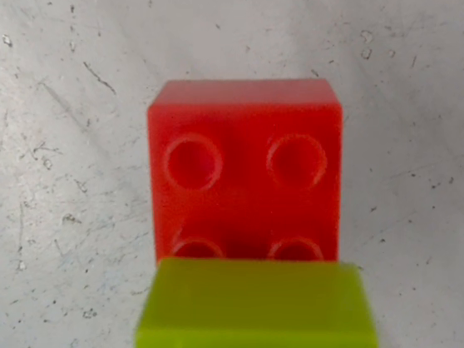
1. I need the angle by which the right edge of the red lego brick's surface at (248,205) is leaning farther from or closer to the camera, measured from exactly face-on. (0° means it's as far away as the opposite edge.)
1° farther from the camera
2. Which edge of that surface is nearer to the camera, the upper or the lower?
the upper edge
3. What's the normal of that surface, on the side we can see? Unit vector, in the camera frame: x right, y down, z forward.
[0.00, 0.29, -0.96]
